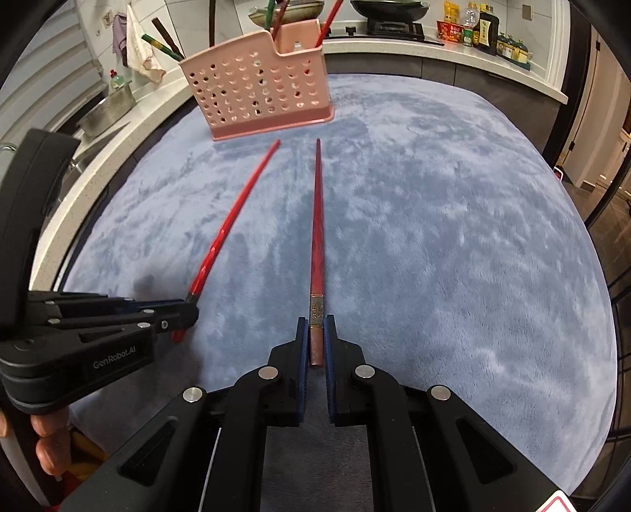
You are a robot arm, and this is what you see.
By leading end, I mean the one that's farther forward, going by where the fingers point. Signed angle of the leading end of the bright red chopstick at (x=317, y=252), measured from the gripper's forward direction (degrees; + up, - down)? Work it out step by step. Ends: upper (x=319, y=139); lower (x=316, y=366)
Axis, lower to upper (right, down, forward): [0.01, -0.80, 0.60]
Fingers: [0.00, -0.22, 0.98]
Result: 41
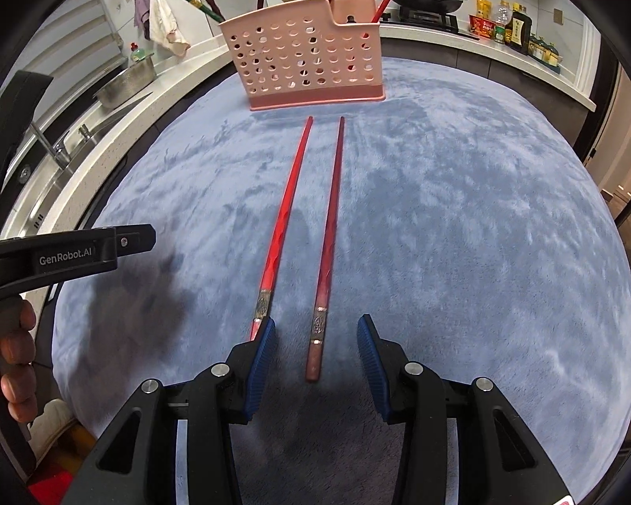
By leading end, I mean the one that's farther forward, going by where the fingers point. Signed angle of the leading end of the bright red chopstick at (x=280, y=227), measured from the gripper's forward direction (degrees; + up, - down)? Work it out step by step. Ends: upper (x=310, y=116); lower (x=257, y=341)
Axis, lower to upper (right, down, forward): [0.11, -0.85, 0.51]
Fingers: [0.00, -0.21, 0.98]
Result: 47
